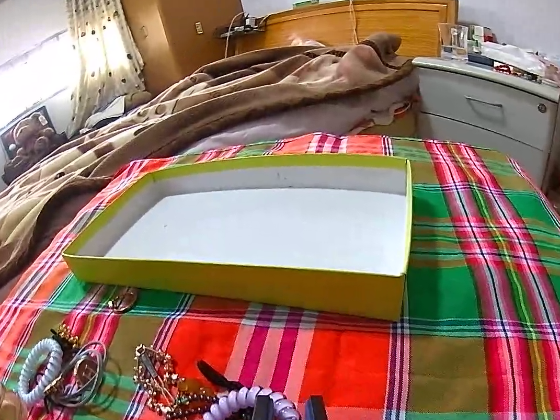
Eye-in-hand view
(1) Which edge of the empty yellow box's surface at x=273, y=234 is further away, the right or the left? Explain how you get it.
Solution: Normal (right, down, forward): x=-0.18, y=-0.85, z=-0.50
Result: left
